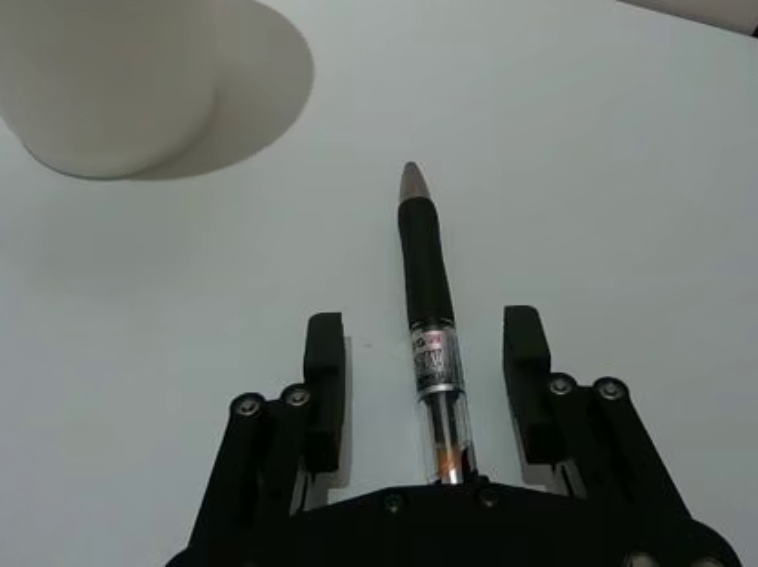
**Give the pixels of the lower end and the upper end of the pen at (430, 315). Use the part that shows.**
(454, 484) and (409, 162)

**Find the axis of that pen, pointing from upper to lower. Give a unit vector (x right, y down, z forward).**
(0.09, 0.88, -0.47)

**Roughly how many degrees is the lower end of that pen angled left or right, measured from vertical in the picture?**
8° right

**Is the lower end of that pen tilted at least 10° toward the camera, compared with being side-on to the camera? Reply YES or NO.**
YES

